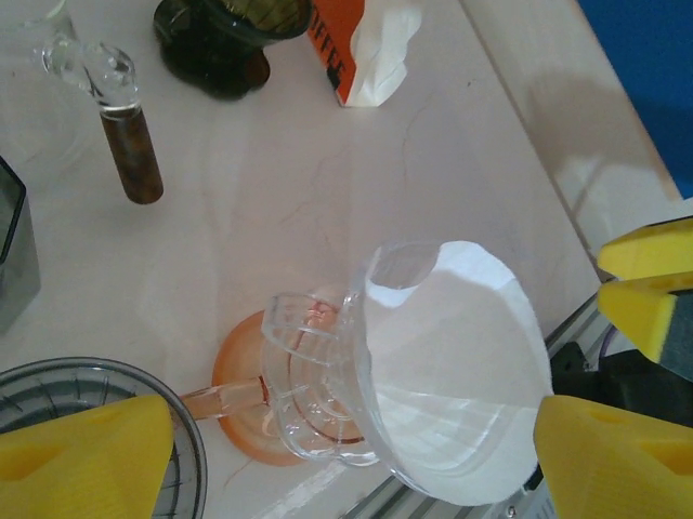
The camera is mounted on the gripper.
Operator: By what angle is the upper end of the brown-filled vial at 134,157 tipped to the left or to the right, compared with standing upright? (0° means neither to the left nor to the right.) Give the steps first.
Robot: Ends: upper 118,108; lower 149,203
Axis, lower to upper (right, down, forward): (0.12, -0.60, -0.79)
Up: (0.55, -0.32, -0.77)
Result: 27° left
